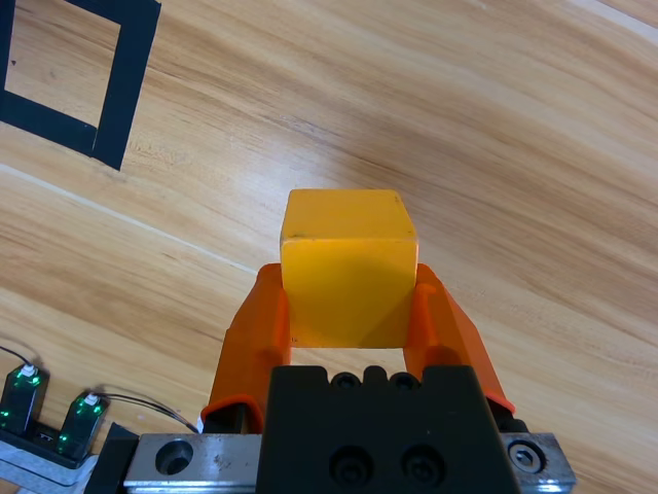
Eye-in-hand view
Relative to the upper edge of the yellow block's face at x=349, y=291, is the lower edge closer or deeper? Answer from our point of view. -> Deeper
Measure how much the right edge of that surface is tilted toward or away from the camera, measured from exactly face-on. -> Away from the camera by 3°
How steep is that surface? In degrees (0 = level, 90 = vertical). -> 10°
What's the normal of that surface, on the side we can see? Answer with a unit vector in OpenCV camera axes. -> x=0.00, y=0.44, z=-0.90
